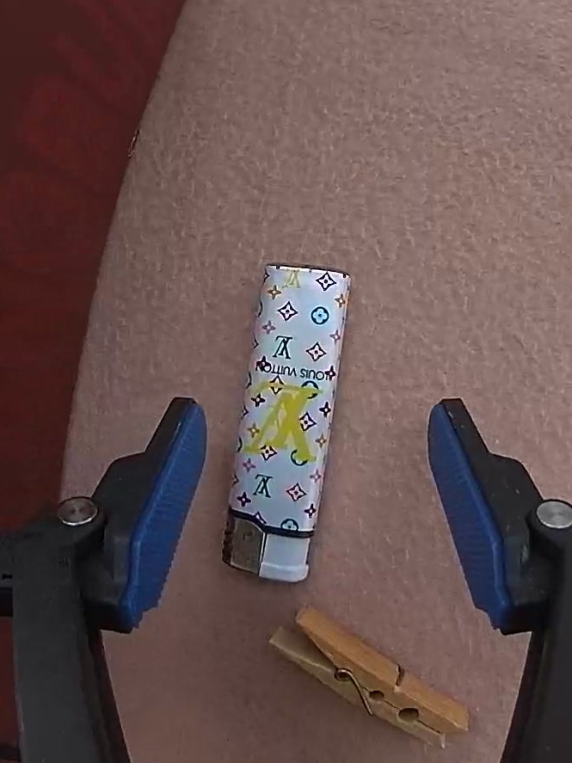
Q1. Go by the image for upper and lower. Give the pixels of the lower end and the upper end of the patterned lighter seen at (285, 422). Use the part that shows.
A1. (266, 578) and (304, 265)

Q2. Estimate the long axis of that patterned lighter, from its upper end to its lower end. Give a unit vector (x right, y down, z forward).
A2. (-0.12, 0.99, 0.01)

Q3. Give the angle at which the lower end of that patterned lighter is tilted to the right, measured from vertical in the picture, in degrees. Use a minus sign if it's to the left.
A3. -7

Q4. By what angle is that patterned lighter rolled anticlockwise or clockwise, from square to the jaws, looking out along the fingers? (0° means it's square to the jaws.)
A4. 7° clockwise

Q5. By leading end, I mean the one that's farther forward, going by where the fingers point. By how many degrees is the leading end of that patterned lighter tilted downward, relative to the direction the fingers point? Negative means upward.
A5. -64

